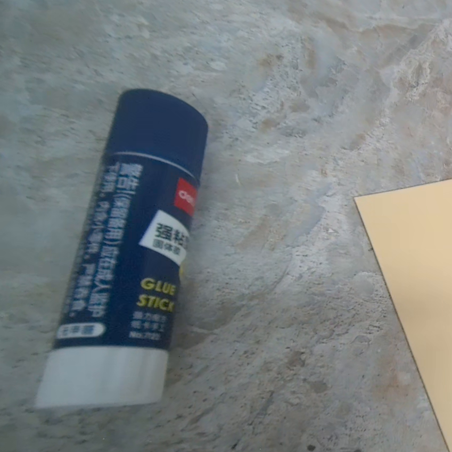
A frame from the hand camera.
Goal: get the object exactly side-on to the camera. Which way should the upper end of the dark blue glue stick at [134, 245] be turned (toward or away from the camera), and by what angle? turn it toward the camera by 20 degrees
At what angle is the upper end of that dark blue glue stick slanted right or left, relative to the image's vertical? right by 11 degrees
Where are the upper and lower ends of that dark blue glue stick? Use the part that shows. [163, 93] and [104, 406]
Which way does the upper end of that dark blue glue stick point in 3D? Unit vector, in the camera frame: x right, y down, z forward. [0.12, -0.92, 0.37]
